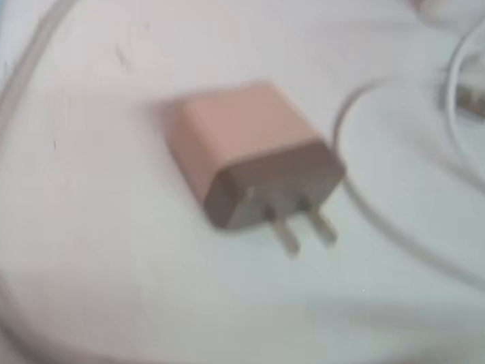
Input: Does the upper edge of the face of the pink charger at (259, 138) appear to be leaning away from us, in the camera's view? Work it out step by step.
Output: Normal (right, down, forward): (0.29, -0.59, -0.76)
Result: Yes.
